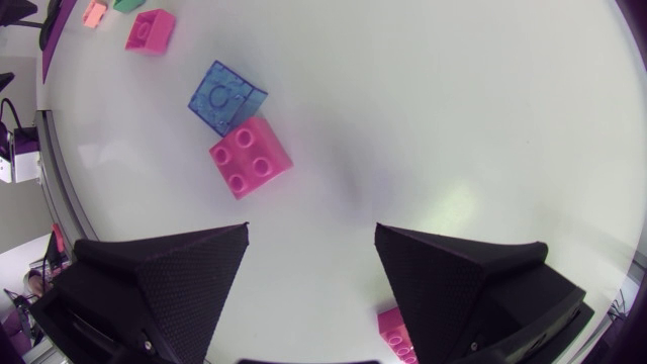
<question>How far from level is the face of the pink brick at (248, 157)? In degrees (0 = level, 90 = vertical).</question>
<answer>2°</answer>
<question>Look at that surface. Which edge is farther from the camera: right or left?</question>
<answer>Left</answer>
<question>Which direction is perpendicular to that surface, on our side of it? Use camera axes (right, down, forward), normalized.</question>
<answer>x=-0.10, y=0.23, z=-0.97</answer>
